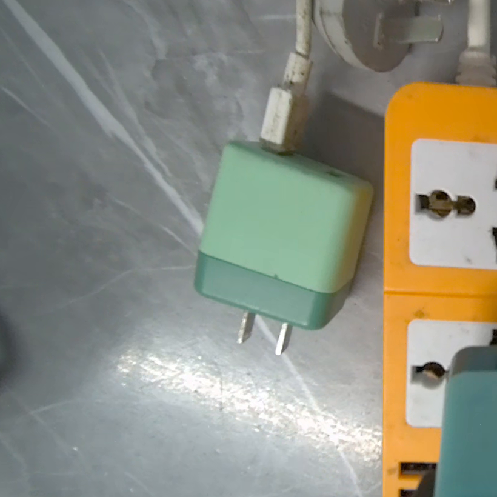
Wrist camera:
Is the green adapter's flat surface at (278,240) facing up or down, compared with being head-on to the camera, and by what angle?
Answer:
11° down
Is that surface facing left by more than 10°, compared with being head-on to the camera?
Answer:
yes
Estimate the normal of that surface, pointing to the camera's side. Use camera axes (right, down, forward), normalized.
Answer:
x=-0.41, y=0.19, z=-0.89
